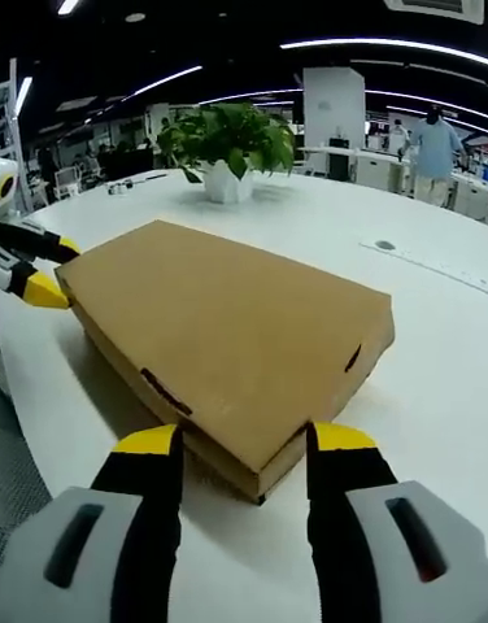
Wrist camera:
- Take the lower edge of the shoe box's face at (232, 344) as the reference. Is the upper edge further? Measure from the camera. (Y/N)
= Y
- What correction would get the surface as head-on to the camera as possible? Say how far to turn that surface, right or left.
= turn it 7° right
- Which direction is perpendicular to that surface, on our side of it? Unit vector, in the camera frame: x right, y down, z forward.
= (-0.06, -0.78, -0.62)
